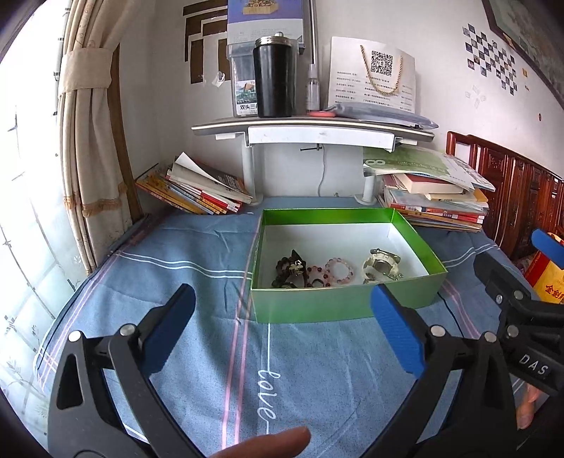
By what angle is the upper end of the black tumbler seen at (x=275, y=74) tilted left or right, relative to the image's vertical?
2 degrees left.
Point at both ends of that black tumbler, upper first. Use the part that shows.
(x=273, y=32) and (x=277, y=117)
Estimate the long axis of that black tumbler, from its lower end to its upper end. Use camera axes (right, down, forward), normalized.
x=-0.03, y=-0.82, z=-0.58
